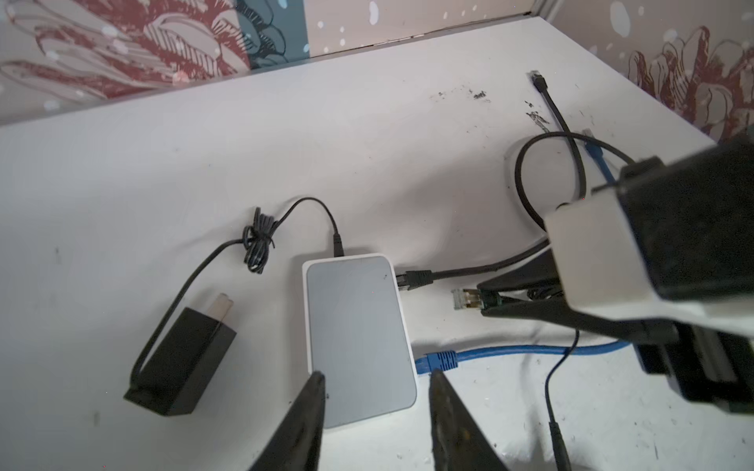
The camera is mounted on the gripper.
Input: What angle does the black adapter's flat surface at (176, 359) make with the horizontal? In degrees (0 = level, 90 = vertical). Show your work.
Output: Normal (right, down, forward): x=0.20, y=-0.48, z=-0.85
Up: x=0.16, y=-0.49, z=-0.86
Result: 2°
